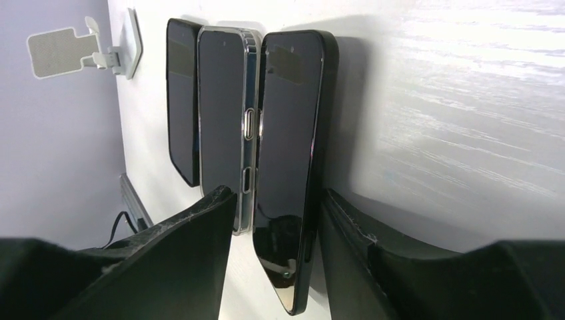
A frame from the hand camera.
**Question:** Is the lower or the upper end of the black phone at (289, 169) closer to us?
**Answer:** Upper

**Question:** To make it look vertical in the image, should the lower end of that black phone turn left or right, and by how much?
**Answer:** Turn it right by 4°

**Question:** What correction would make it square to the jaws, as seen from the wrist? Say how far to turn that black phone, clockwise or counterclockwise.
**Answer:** Turn it counterclockwise by 4°

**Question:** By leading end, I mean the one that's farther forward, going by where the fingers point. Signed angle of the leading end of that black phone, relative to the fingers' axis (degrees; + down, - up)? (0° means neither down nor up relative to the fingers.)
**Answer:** -57

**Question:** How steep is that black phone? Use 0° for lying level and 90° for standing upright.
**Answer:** 2°

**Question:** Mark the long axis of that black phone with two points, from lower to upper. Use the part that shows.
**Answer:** (279, 313) and (300, 30)

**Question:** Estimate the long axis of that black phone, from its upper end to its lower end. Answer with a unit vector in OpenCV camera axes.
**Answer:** [-0.06, 0.95, 0.29]

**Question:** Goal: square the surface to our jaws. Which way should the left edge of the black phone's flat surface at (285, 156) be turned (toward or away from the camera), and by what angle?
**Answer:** Turn it toward the camera by 55°

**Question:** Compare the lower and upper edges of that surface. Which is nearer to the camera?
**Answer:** Upper

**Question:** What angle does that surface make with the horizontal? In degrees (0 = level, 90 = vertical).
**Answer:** 3°

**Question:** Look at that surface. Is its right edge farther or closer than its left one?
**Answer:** Closer

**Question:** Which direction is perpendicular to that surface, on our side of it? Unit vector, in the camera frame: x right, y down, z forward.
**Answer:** [-0.81, 0.12, -0.57]

